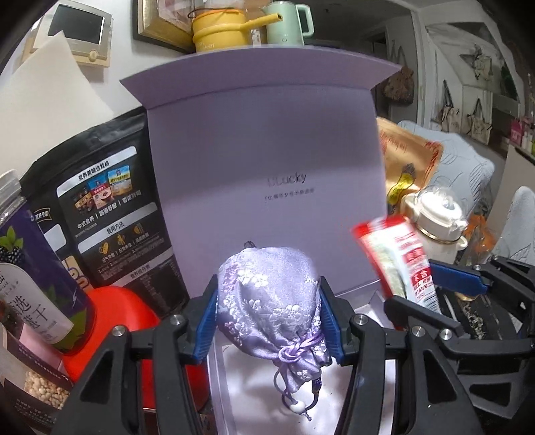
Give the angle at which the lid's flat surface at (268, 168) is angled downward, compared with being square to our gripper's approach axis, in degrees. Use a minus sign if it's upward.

-1

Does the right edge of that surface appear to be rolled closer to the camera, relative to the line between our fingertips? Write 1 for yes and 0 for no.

0

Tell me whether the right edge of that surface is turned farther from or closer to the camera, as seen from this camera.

farther

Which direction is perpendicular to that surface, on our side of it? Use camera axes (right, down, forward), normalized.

x=0.18, y=0.20, z=-0.96

